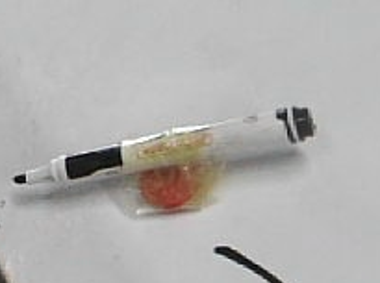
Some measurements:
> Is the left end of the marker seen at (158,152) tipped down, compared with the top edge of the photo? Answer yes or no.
yes
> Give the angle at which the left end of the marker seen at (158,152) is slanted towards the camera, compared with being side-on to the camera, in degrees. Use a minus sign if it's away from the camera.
-10
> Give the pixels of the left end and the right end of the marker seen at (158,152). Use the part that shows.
(13,179) and (313,123)
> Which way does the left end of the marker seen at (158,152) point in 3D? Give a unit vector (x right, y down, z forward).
(-0.97, 0.20, 0.14)
